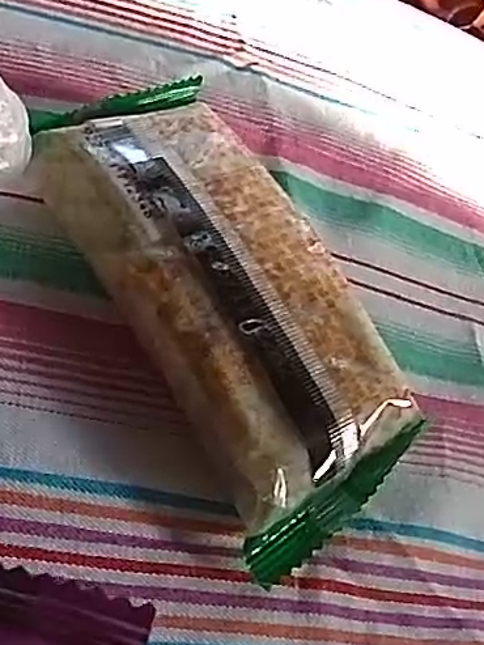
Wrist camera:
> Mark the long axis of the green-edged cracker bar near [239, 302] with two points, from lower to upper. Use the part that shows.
[369, 530] and [86, 90]
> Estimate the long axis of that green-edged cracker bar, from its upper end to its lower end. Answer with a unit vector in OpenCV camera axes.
(0.52, 0.82, -0.22)
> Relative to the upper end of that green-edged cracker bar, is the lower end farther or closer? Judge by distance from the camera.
Closer.
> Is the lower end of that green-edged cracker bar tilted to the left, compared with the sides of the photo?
No.
